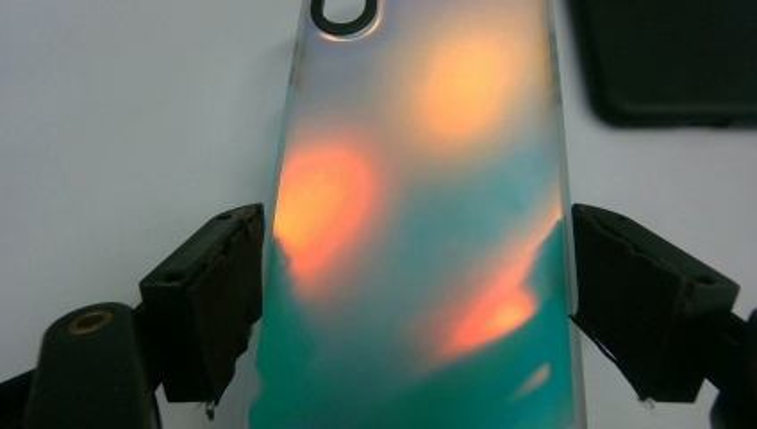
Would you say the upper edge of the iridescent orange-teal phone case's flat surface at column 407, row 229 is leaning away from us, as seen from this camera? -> Yes.
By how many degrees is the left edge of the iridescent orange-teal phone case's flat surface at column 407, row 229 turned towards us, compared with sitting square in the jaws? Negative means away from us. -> -2
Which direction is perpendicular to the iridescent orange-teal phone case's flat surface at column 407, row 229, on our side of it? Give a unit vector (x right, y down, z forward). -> (-0.03, -0.25, -0.97)
